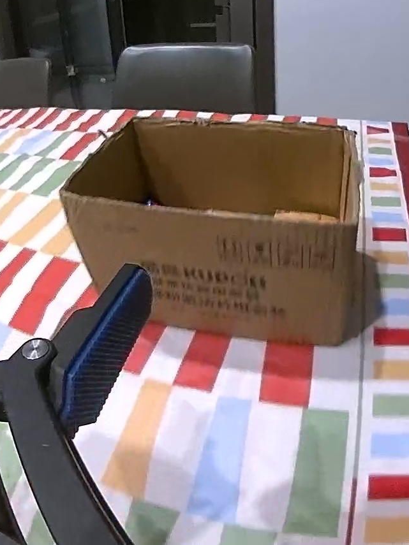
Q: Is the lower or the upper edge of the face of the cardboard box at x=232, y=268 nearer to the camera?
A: upper
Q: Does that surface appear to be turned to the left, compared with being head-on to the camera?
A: yes
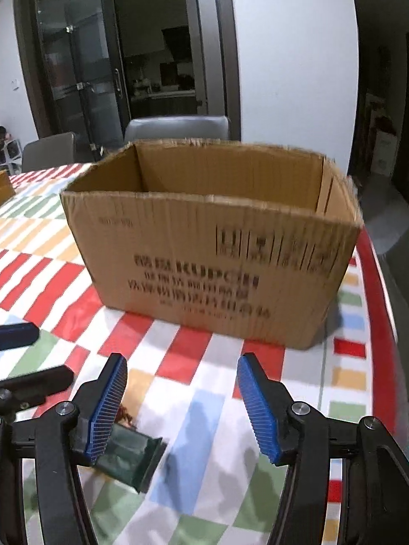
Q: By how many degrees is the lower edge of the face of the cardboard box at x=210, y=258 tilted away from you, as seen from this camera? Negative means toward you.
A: 41
